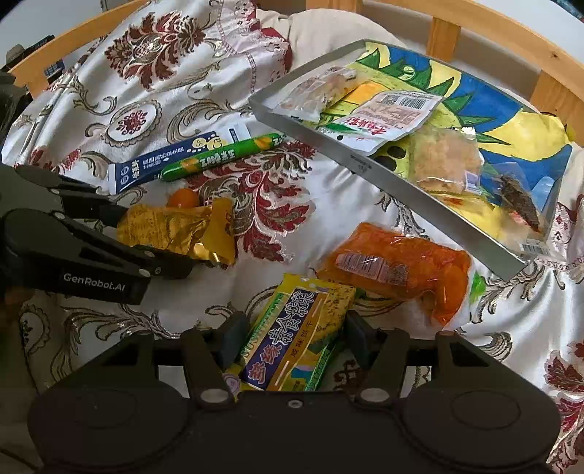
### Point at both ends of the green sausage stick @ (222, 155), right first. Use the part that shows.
(285, 136) and (160, 178)

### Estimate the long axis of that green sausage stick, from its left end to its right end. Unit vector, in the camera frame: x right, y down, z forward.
x=0.93, y=-0.33, z=0.17

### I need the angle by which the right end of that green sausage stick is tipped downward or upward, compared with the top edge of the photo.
up by 18°

